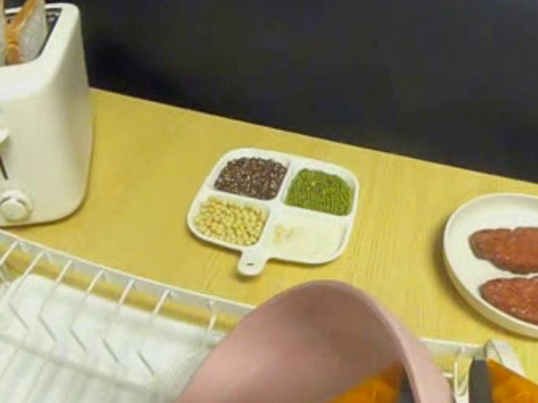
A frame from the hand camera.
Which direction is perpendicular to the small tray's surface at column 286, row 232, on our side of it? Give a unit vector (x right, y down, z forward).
x=0.08, y=-0.71, z=-0.70

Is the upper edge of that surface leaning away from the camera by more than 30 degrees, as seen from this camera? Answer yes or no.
yes

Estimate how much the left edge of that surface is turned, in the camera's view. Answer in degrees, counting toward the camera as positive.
7

